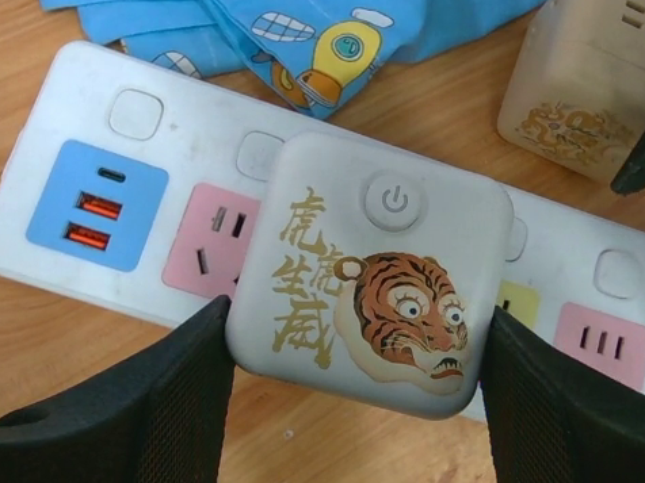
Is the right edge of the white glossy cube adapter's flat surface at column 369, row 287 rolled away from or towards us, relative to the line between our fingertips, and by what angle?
Away from us by 2°.
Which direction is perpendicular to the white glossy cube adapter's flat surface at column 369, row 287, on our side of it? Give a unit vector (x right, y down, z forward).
[-0.05, -0.17, -0.98]
